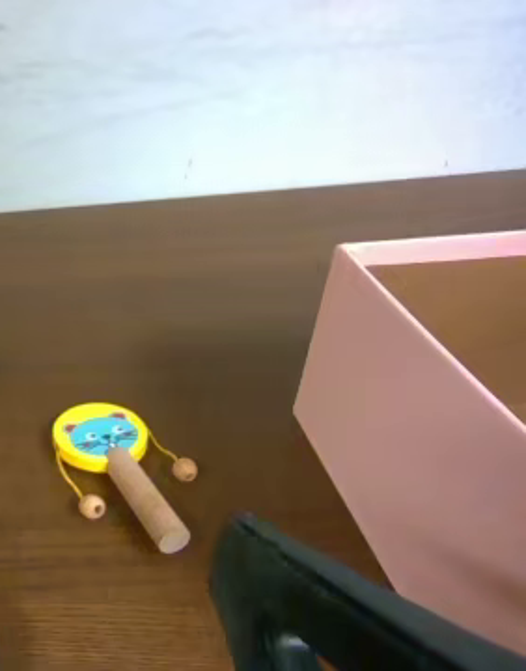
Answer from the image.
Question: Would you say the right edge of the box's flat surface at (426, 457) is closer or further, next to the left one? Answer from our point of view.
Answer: closer

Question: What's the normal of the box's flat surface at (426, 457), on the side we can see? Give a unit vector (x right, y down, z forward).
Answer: [-0.94, 0.06, -0.32]

